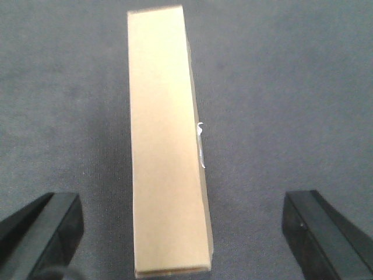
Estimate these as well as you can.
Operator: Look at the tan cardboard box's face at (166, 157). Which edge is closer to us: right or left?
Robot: Right.
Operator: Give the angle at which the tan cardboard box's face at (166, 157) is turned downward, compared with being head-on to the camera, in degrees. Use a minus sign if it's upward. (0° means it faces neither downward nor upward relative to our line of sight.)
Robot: -14
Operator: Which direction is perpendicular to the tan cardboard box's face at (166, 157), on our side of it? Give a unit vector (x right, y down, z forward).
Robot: [-0.08, -0.29, -0.95]
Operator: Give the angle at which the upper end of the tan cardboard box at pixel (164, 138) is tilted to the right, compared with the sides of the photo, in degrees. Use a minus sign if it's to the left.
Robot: -4
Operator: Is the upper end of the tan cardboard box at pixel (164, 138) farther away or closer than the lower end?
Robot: Farther away.
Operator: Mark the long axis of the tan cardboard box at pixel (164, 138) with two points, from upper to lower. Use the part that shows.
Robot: (155, 7) and (173, 273)
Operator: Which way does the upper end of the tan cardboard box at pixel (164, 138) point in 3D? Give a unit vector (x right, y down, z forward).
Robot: [-0.09, -0.95, 0.30]
